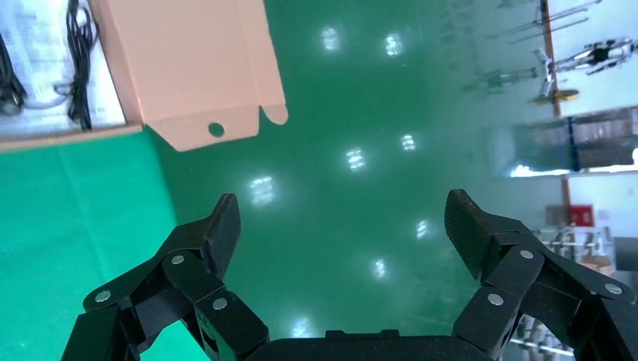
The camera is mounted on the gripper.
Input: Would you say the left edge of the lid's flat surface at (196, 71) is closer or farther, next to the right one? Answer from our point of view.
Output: closer
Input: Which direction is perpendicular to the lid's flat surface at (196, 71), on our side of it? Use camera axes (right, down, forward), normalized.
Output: (0.73, -0.03, -0.68)
